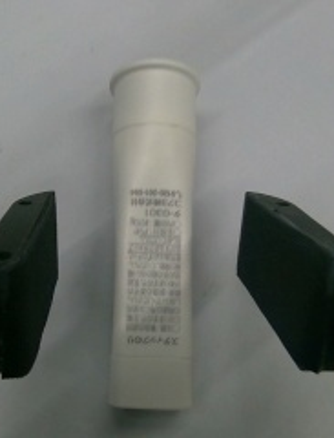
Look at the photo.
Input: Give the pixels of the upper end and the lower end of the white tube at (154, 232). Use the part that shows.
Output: (157, 60) and (150, 409)
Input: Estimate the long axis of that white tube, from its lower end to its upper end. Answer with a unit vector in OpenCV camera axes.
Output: x=0.01, y=-0.98, z=0.17
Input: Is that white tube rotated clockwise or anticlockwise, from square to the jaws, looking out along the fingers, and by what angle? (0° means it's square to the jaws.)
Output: 2° clockwise
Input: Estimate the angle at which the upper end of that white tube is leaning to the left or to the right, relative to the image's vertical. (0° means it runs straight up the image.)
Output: 1° right
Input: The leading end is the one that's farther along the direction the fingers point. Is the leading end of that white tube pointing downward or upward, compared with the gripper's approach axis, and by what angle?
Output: 63° up
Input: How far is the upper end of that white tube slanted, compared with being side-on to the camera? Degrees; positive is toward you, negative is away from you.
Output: -9
